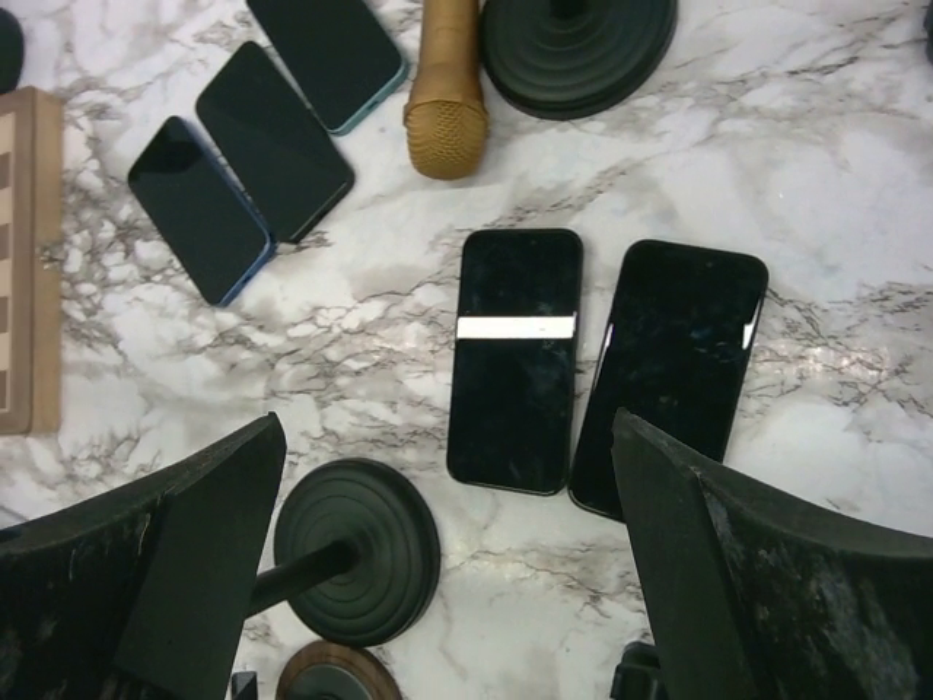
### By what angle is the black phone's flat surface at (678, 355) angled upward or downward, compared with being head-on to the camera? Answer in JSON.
{"direction": "up", "degrees": 3}

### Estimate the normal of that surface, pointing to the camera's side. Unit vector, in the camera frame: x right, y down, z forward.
[-0.40, -0.05, -0.92]

